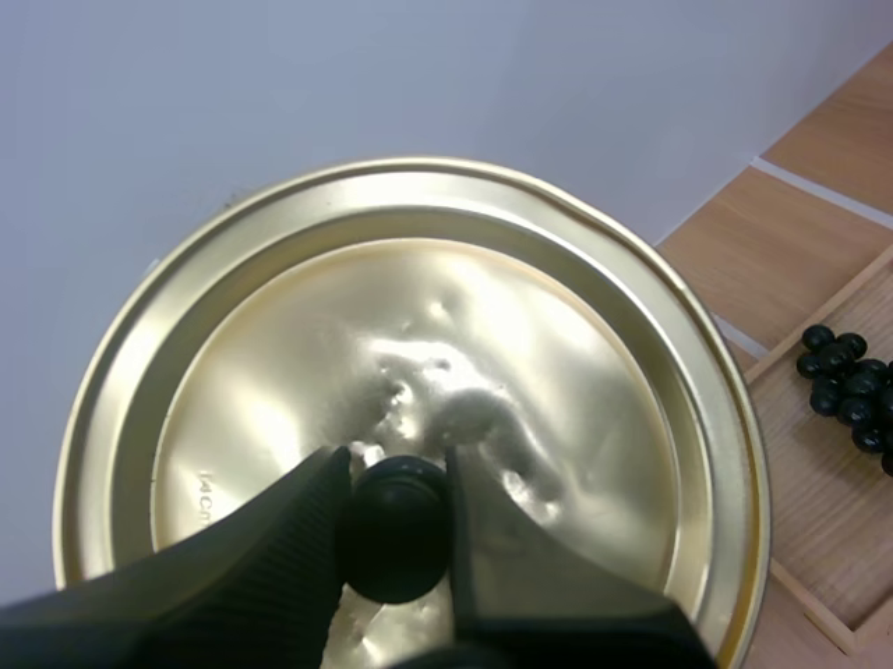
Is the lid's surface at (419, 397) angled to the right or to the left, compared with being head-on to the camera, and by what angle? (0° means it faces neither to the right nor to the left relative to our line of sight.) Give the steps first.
Normal (right, down, forward): [-0.05, -0.11, -0.99]
Result: Left by 6 degrees
